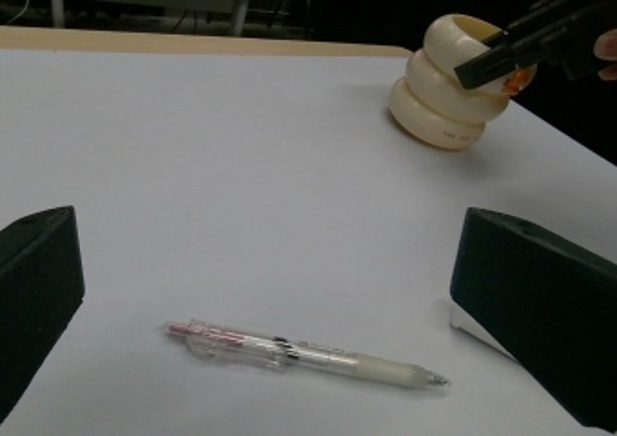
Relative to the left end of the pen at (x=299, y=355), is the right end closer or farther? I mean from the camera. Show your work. Ends: right (x=450, y=381); left (x=165, y=332)
Axis, left to right (right, down, forward): (0.94, 0.21, 0.27)
Result: Farther
